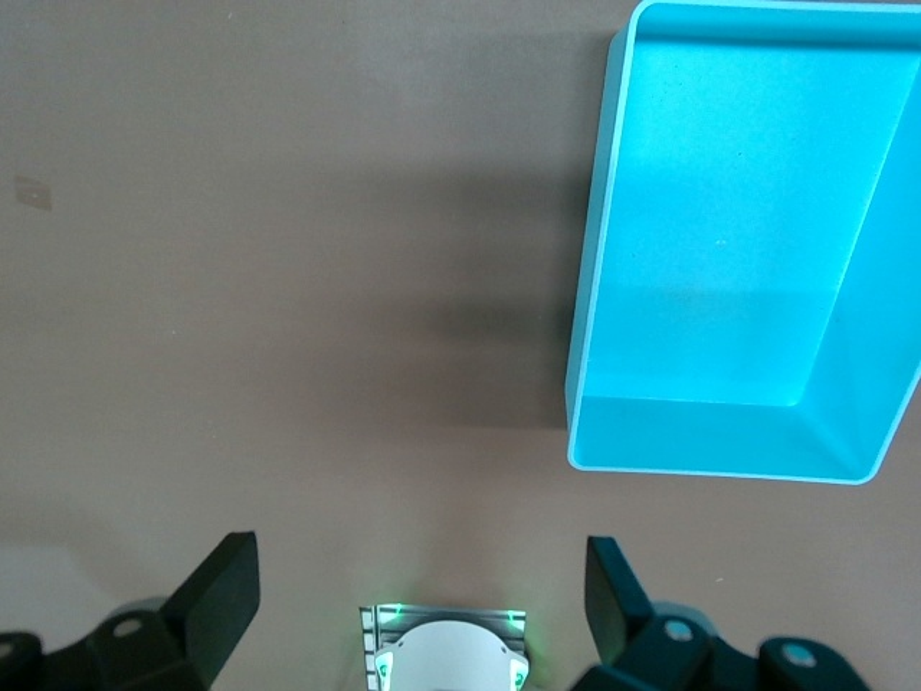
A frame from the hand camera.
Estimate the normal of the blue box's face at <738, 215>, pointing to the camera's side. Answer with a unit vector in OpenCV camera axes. [-0.06, 0.43, -0.90]
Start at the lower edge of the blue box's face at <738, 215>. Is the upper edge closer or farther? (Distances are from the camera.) closer
